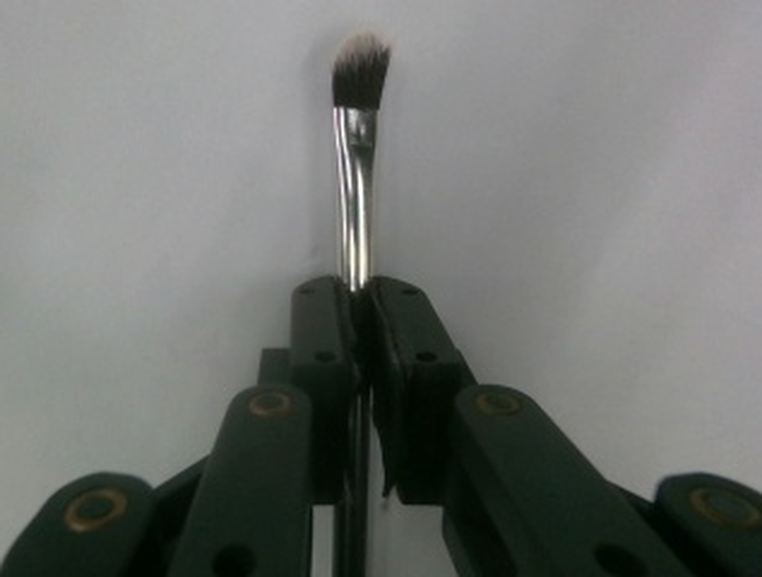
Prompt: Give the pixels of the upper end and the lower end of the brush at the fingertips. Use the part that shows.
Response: (358, 34) and (354, 292)

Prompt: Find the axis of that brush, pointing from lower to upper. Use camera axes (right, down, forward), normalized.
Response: [0.03, -0.98, -0.21]

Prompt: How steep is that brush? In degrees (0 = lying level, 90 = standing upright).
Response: 4 degrees

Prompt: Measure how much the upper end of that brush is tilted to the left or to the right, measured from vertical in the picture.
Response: 1 degree to the right

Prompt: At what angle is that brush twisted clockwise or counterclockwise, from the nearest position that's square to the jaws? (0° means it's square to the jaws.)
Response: 0 degrees

